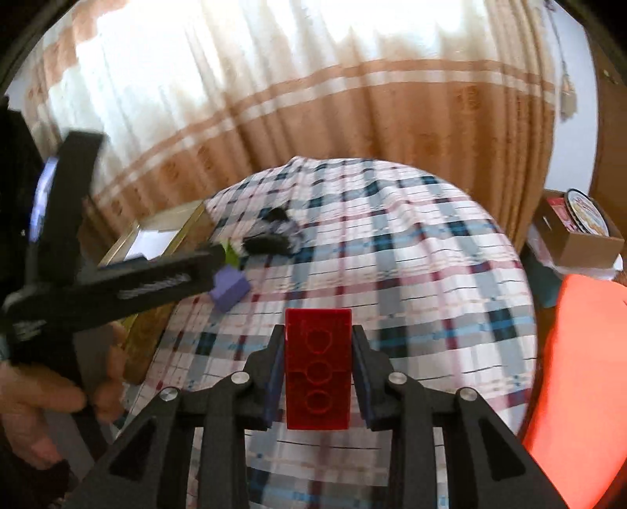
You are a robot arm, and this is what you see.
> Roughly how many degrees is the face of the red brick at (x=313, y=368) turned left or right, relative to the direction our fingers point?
1 degree left.
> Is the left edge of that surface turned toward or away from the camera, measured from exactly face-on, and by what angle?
1 degree away from the camera.
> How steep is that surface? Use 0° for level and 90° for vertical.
39 degrees.
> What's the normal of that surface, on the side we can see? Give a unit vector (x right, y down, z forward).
x=-0.02, y=-0.27, z=-0.96
